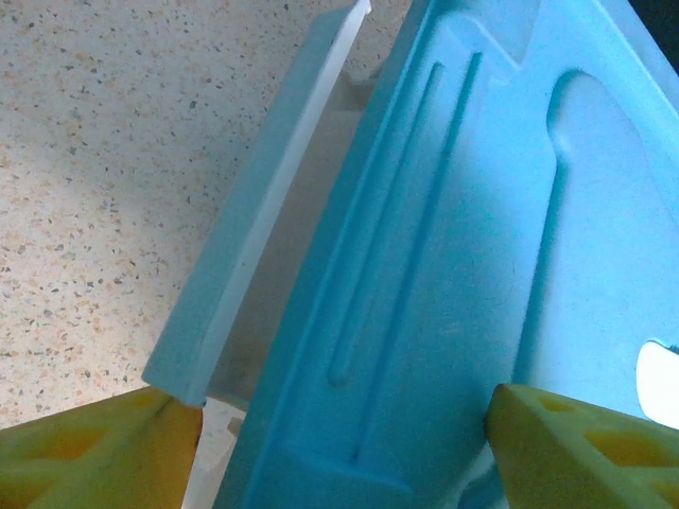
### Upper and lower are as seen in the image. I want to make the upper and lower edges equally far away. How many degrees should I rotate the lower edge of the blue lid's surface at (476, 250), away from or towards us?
turn it away from us by 7 degrees

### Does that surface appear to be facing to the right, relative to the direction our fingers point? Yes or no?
yes

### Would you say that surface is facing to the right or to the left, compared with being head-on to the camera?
to the right

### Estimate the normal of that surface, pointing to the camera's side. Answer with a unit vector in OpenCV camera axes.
[0.48, -0.07, -0.88]

